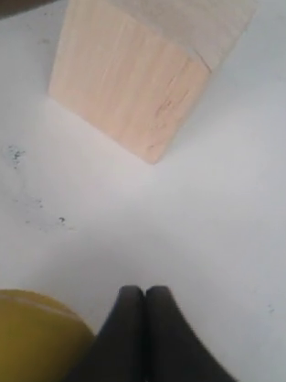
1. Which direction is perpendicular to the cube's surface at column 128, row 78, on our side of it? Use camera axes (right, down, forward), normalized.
[-0.44, 0.64, -0.63]
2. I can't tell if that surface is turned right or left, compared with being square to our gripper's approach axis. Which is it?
Left
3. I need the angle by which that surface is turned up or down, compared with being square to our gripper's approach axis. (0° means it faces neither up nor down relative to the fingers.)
Down by 27°
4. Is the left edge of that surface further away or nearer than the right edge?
Further away
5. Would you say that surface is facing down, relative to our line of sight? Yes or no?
Yes
